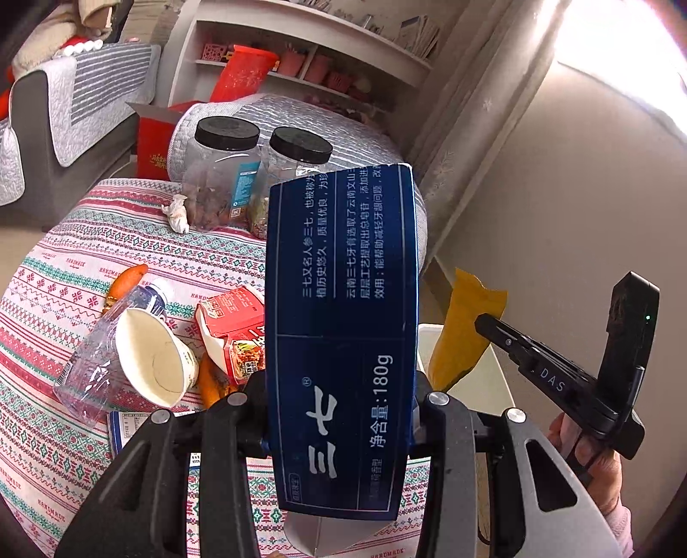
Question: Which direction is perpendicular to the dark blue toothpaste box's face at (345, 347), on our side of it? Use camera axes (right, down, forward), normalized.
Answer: x=-0.18, y=-0.10, z=-0.98

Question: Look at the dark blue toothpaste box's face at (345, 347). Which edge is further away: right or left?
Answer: the left edge

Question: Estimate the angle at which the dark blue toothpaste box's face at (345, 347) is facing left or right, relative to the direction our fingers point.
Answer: 13° left

